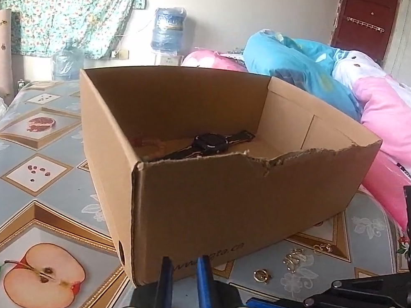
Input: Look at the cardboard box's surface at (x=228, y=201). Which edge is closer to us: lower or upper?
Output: upper
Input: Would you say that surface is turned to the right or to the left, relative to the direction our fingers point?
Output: right
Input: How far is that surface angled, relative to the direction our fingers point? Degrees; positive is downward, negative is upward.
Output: 31
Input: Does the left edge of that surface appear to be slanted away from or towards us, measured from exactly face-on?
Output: towards
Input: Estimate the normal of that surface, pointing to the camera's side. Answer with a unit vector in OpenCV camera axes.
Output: (0.49, 0.53, -0.70)
